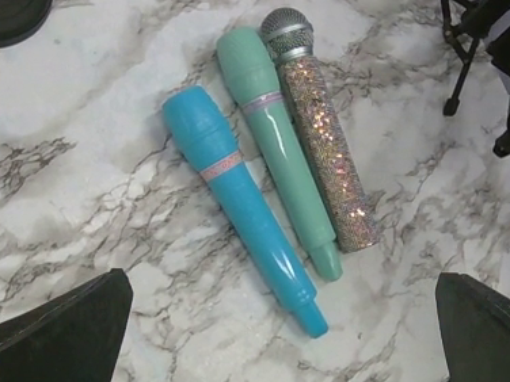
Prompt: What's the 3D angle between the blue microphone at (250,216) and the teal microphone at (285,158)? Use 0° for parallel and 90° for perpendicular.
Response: 9 deg.

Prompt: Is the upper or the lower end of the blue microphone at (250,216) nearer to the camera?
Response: The upper end.

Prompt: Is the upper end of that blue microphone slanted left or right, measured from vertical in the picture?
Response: Left.

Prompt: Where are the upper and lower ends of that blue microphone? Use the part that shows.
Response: (176,94) and (323,334)

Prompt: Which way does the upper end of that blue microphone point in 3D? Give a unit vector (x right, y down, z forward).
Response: [-0.51, -0.85, -0.14]

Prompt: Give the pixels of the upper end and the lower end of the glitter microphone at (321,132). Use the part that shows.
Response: (278,9) and (362,248)

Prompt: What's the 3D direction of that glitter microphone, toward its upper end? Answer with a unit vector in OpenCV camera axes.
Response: [-0.34, -0.94, 0.01]

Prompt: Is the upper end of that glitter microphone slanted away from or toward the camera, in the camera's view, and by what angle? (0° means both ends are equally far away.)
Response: 4 deg away from the camera.

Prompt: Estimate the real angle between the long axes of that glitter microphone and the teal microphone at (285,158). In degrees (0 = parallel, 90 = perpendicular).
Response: 5 deg.

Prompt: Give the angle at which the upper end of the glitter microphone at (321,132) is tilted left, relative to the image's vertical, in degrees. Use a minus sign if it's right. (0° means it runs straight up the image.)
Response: 19

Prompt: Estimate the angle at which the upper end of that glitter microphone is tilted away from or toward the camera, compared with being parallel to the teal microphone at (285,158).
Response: 4 deg away from the camera.

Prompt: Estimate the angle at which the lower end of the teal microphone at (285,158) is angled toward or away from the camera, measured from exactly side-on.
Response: 1 deg away from the camera.

